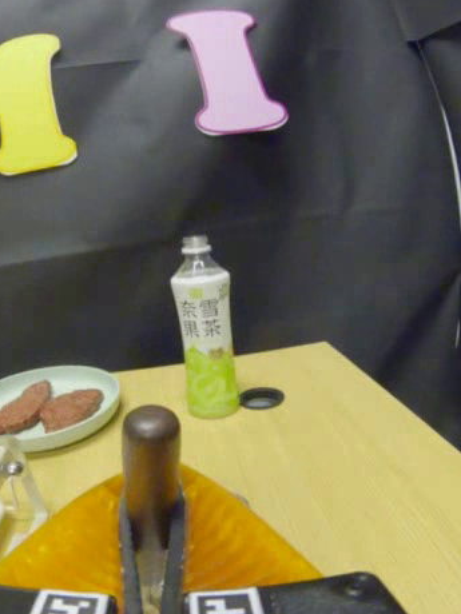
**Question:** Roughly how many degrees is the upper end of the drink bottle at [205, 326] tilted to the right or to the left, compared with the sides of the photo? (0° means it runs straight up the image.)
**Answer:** Left by 6°.

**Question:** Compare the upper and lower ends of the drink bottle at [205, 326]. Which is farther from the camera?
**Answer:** Lower.

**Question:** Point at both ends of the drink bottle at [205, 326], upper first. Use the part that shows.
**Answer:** [194, 235] and [214, 417]

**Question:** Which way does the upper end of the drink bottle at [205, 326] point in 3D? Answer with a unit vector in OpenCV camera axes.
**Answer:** x=-0.09, y=-0.99, z=-0.15

